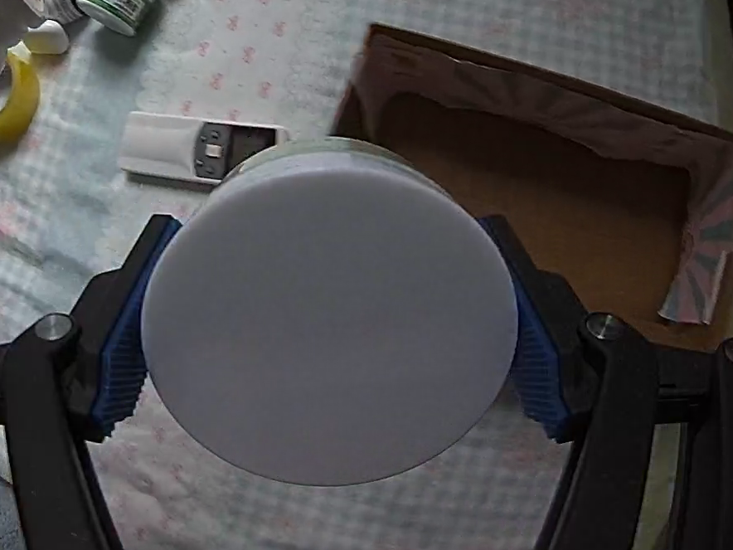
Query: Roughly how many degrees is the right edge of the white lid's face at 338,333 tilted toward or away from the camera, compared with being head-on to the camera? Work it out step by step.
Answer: Normal (right, down, forward): [0.10, 0.30, -0.95]
Result: 3 deg away
